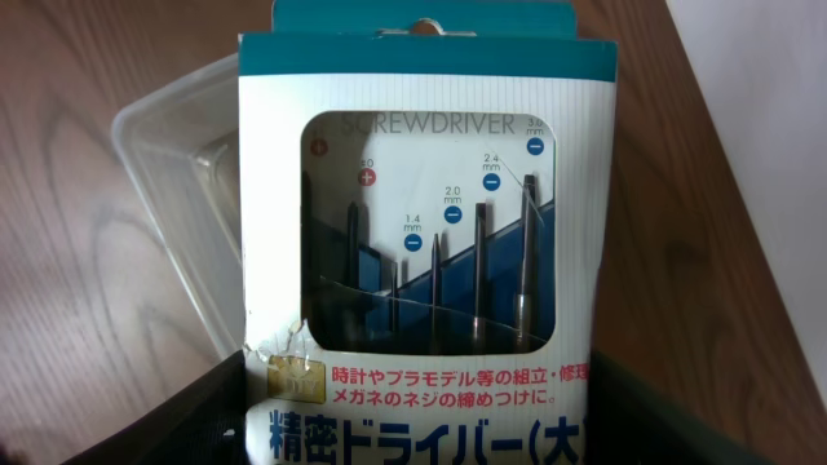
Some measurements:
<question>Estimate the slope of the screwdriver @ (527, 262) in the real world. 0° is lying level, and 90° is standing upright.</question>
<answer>5 degrees</answer>
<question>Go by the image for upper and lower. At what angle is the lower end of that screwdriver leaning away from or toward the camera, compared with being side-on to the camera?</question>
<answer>1 degree toward</answer>
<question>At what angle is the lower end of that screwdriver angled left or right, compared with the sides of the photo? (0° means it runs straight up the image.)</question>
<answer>3 degrees left</answer>
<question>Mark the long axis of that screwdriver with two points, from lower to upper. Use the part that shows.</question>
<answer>(523, 352) and (531, 175)</answer>
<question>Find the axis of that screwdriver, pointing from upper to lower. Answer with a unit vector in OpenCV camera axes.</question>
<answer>x=-0.07, y=0.99, z=-0.08</answer>
